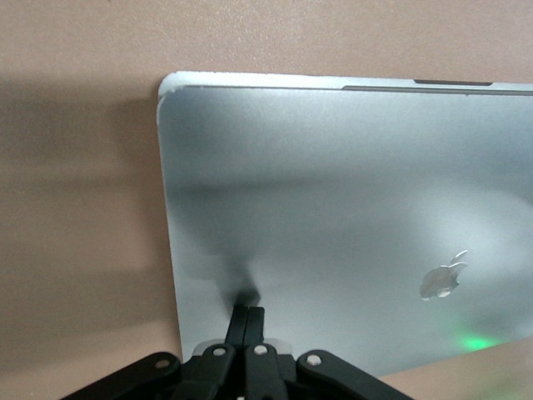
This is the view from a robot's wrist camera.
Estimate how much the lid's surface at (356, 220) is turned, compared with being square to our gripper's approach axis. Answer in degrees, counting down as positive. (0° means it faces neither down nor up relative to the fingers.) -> 19
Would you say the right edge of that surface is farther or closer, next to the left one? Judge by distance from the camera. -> Farther
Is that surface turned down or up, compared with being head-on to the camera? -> Down
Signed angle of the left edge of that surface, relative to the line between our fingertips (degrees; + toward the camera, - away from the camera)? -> 16
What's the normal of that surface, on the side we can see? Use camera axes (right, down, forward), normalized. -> x=0.27, y=0.37, z=-0.89
